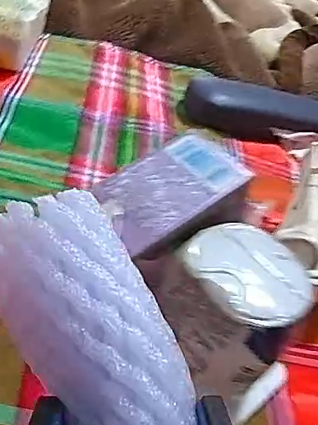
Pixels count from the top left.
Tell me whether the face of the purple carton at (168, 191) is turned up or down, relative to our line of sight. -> up
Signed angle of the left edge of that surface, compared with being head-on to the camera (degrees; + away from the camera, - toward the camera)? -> 1
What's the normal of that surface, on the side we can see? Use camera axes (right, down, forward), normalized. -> [-0.02, -0.62, -0.78]
